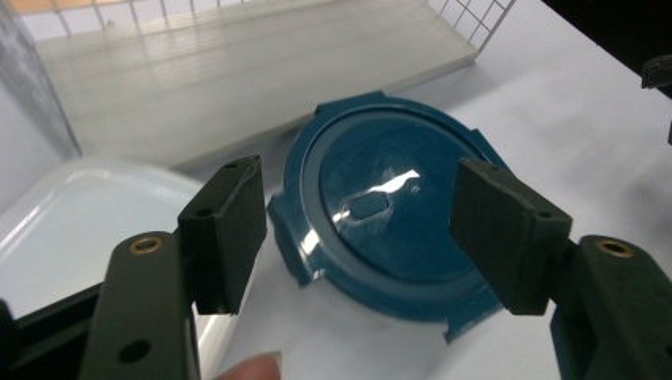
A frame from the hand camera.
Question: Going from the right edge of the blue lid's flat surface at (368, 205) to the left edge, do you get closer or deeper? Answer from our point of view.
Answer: Closer.

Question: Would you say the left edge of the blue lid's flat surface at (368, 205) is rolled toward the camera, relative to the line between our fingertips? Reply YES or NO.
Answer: YES

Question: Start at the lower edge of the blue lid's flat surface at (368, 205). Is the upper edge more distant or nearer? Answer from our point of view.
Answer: More distant.

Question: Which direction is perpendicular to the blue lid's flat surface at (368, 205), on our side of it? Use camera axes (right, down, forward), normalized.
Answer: x=0.21, y=-0.50, z=-0.84

